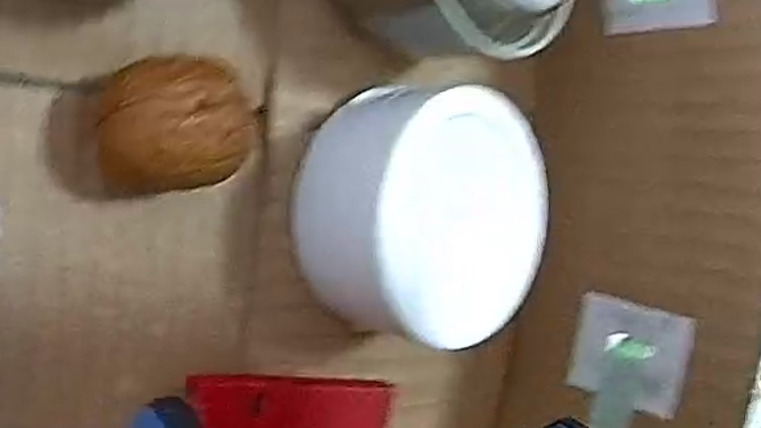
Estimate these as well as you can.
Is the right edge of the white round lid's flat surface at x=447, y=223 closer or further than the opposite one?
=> Further.
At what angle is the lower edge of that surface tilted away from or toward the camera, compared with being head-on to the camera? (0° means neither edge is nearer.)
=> Away by 7 degrees.
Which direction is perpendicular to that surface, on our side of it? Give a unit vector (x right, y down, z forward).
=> (0.64, 0.07, -0.76)
